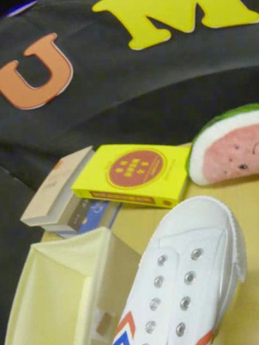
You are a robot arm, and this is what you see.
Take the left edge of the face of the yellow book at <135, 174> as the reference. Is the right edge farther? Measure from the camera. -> No.
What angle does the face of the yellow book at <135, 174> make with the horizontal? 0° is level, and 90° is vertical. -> 18°.
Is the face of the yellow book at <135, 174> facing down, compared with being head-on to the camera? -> No.
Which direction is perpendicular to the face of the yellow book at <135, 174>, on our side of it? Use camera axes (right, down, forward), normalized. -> (-0.29, -0.67, -0.68)
